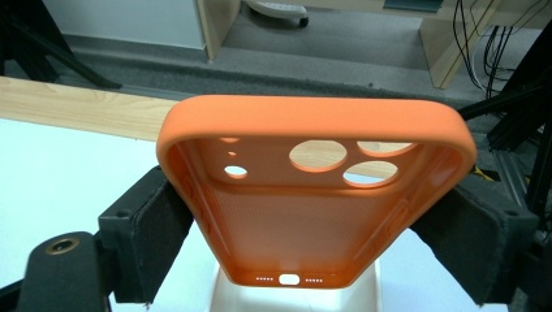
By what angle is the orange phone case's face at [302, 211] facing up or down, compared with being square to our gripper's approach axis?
down by 33 deg
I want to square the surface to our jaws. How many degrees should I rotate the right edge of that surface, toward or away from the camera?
turn it away from the camera by 3 deg
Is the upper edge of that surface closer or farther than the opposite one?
closer
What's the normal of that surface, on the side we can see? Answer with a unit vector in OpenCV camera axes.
(-0.05, 0.77, -0.64)
